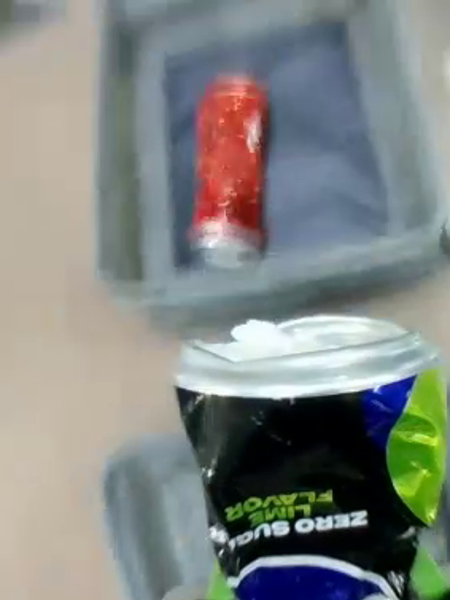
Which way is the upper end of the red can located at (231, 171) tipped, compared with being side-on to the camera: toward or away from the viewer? away from the viewer
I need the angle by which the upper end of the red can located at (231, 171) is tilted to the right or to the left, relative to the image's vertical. to the right by 2°
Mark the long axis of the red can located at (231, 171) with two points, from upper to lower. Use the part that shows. (234, 75) and (229, 266)
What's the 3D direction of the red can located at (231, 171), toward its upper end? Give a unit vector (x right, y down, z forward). (0.01, -0.99, 0.17)
